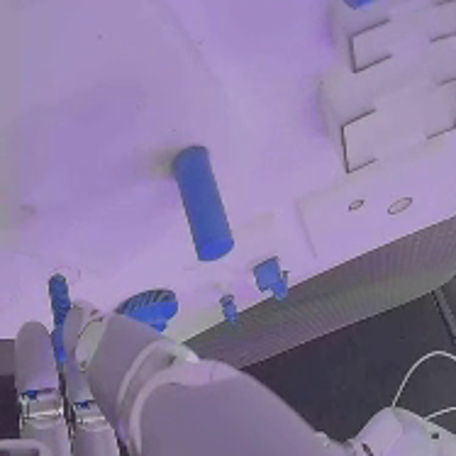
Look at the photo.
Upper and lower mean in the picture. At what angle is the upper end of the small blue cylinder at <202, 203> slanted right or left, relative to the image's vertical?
18 deg left
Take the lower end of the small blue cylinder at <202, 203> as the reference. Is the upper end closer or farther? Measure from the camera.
farther
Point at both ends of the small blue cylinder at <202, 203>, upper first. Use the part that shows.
<184, 149> and <219, 258>
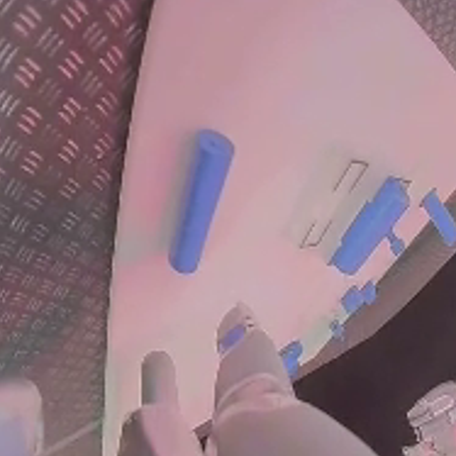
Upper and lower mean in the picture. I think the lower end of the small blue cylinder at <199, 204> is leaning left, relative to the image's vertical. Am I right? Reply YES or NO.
YES
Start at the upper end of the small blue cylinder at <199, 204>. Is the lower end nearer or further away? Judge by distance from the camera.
further away
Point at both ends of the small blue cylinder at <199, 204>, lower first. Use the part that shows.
<181, 273> and <219, 133>
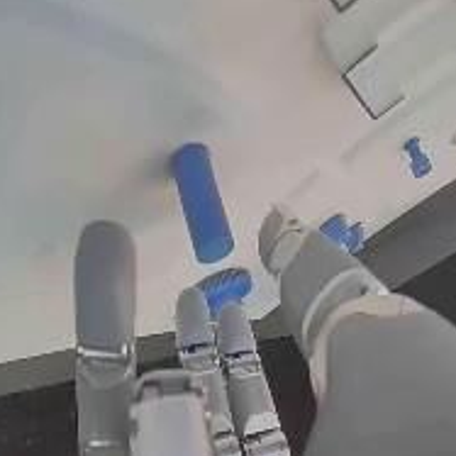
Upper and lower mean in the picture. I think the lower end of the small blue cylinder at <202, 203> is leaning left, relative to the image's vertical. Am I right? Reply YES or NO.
NO
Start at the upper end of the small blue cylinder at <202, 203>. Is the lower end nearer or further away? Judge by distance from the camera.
nearer
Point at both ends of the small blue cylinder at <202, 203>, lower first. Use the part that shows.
<217, 261> and <187, 144>
